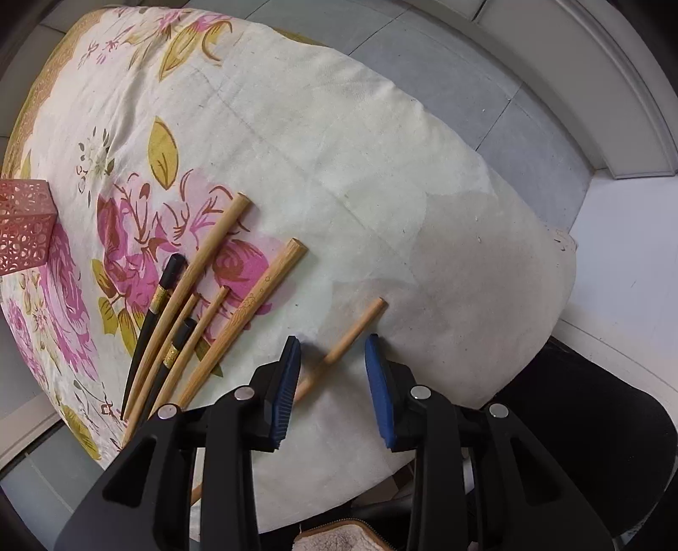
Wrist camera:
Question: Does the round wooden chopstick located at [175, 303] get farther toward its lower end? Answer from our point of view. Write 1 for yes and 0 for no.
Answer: 1

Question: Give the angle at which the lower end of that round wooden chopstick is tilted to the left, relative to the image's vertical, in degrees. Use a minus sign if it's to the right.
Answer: 28

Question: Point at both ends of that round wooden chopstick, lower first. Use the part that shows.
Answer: [124, 419] and [245, 196]

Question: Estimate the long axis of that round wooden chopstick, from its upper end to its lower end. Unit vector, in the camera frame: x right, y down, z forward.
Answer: (-0.66, 0.73, 0.17)

